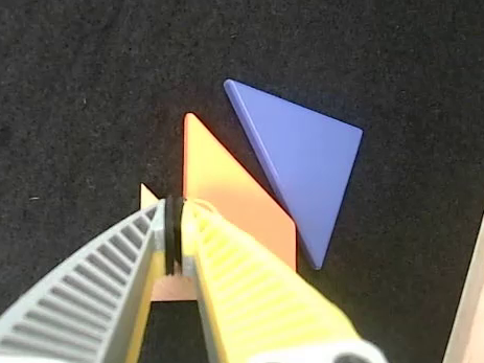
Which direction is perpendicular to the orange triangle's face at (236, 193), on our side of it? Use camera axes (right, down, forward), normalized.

[0.20, -0.01, -0.98]

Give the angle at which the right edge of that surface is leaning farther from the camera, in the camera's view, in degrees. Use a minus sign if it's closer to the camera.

11

